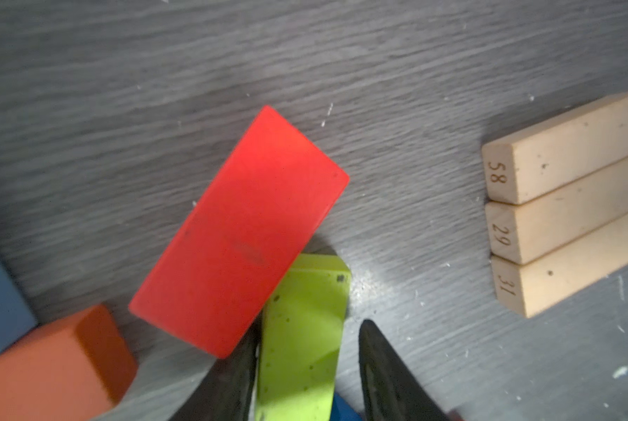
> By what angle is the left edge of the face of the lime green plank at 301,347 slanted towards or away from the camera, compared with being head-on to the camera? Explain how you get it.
Normal (right, down, forward): x=0.15, y=0.16, z=-0.98
Result: Towards the camera by 7 degrees
